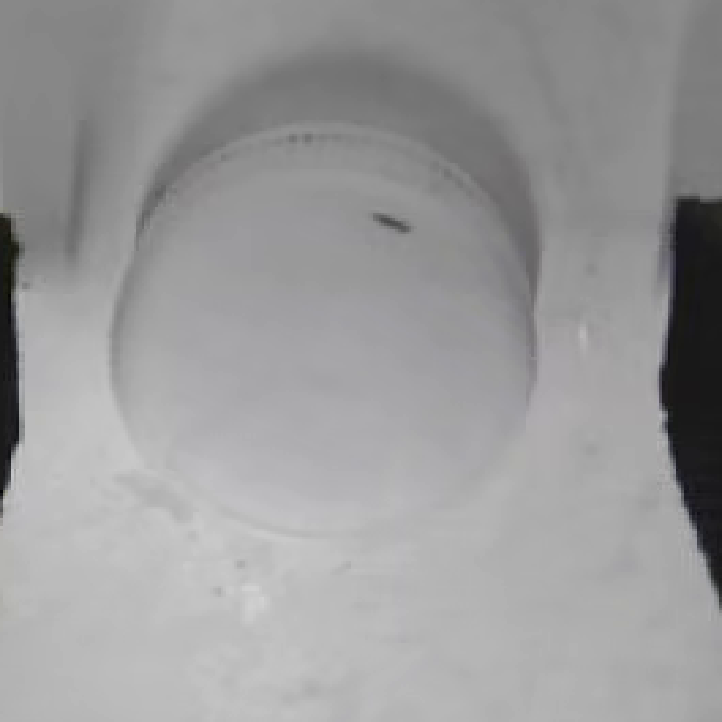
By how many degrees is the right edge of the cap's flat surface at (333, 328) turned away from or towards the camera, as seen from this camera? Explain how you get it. Normal (right, down, forward): [-0.04, 0.55, -0.84]
Result: towards the camera by 4 degrees
